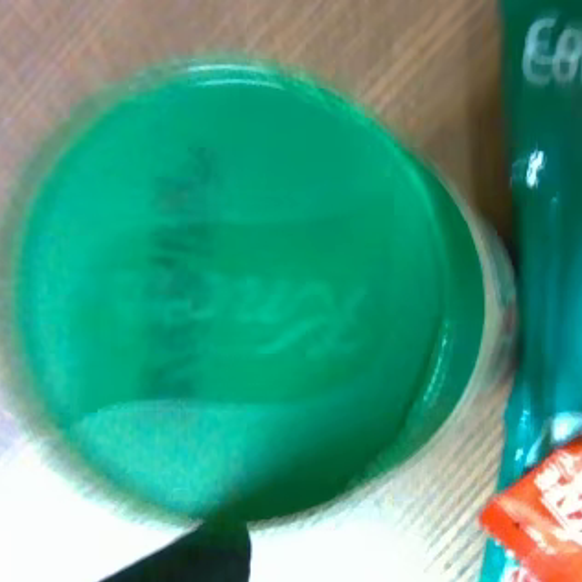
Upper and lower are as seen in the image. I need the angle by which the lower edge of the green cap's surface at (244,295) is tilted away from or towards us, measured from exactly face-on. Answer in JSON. {"direction": "towards", "degrees": 3}
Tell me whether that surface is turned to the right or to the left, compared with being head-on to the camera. left
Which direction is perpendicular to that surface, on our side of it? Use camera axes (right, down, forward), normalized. x=-0.41, y=-0.05, z=-0.91
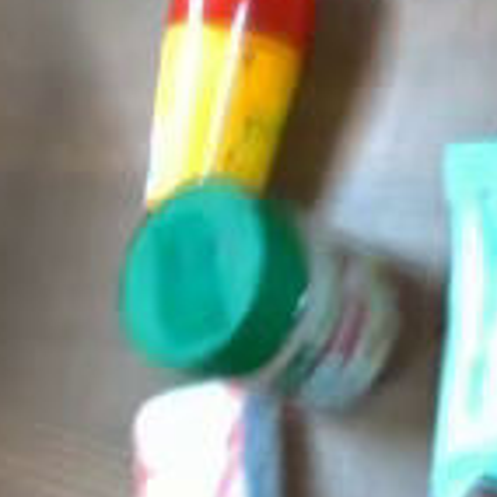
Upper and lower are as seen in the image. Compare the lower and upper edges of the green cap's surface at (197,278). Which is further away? upper
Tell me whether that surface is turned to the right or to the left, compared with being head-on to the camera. left
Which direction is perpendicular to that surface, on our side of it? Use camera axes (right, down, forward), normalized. x=-0.62, y=-0.31, z=-0.73
